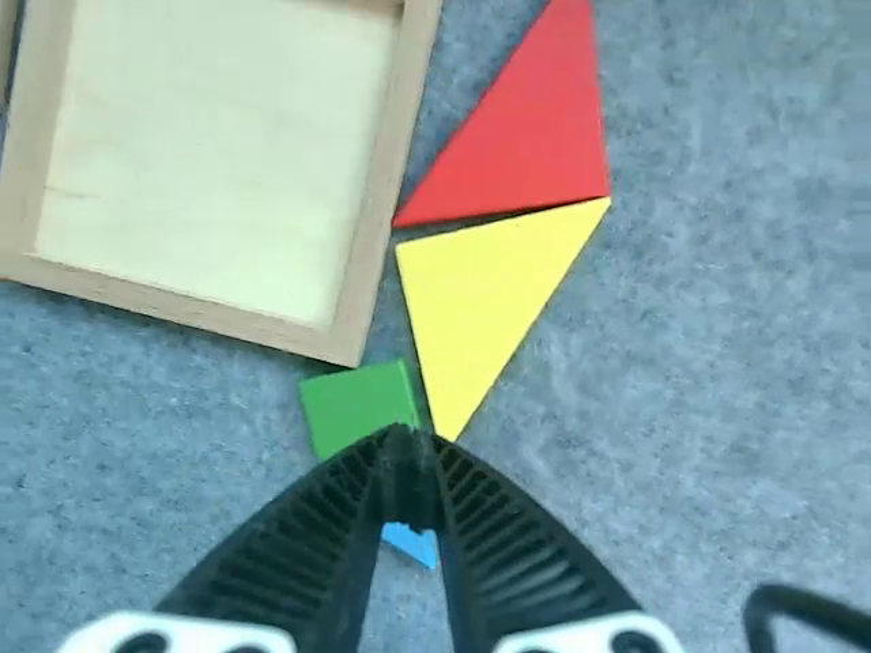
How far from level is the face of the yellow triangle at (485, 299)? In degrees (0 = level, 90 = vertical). 4 degrees.
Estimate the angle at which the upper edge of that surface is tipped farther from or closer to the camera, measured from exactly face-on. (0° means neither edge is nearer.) 1 degree closer.
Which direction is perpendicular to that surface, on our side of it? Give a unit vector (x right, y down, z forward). (-0.09, 0.07, -0.99)
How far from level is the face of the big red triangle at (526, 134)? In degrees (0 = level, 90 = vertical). 1 degree.
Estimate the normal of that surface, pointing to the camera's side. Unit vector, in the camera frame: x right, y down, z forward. (-0.05, 0.09, -0.99)
